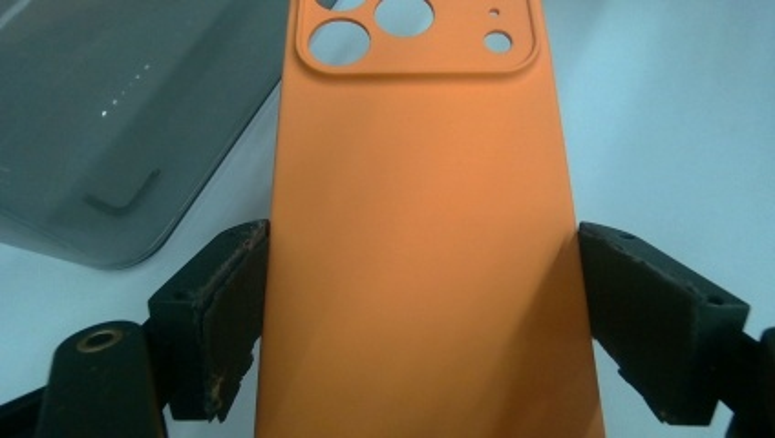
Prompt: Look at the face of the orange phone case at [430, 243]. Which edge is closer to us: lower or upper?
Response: The lower edge

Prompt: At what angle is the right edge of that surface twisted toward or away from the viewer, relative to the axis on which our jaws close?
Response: Away from the viewer by 1°

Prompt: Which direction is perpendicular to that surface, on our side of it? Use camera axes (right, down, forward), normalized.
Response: [0.02, -0.26, -0.96]

